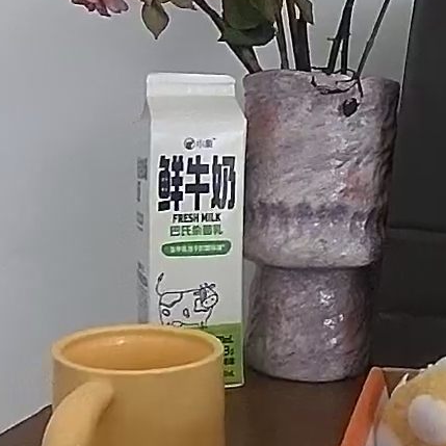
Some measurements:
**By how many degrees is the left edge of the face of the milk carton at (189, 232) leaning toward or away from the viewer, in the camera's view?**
Toward the viewer by 11 deg

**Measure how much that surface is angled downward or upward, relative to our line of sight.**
Downward by 6 deg

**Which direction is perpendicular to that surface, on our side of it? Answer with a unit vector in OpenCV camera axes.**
[0.23, 0.09, -0.97]

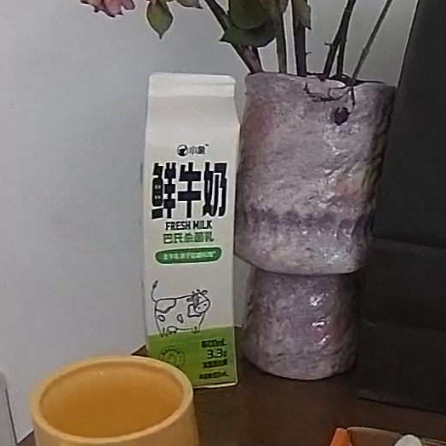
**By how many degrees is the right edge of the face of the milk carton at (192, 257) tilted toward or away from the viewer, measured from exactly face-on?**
Away from the viewer by 7 deg

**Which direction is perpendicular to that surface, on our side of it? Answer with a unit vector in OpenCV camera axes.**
[0.17, 0.21, -0.96]

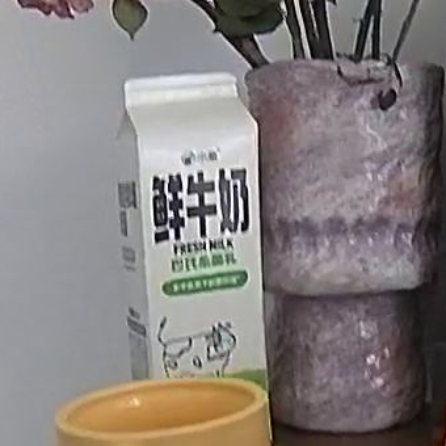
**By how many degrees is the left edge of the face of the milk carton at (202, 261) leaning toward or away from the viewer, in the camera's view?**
Toward the viewer by 15 deg

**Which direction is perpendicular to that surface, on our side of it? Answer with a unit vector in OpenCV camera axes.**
[0.28, 0.04, -0.96]

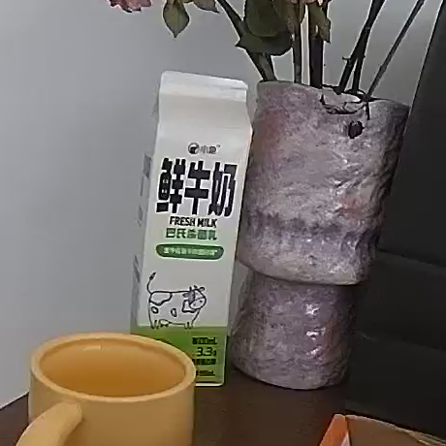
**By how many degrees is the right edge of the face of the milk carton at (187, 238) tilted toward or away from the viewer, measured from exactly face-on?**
Away from the viewer by 9 deg

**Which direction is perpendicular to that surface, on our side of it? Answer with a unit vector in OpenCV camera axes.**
[0.19, 0.19, -0.96]

